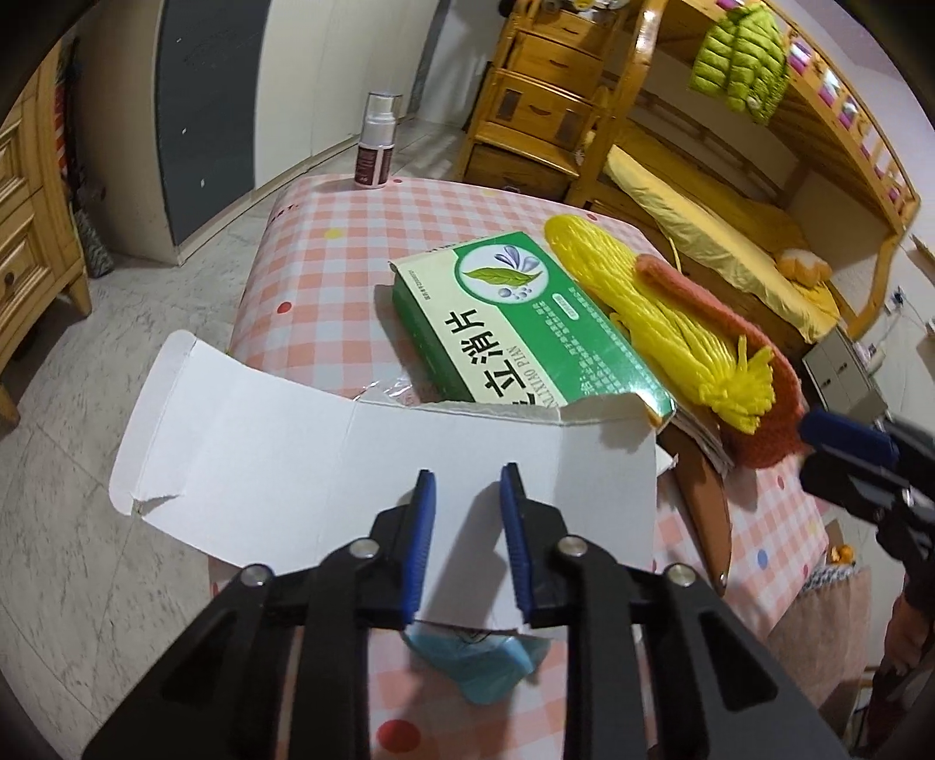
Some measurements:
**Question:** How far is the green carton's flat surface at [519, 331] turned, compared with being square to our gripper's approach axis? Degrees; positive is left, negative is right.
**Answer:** 0

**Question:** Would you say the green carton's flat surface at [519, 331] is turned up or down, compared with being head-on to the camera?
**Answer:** up

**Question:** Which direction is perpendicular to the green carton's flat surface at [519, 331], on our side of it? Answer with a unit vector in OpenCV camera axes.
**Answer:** (0.02, -0.53, -0.85)

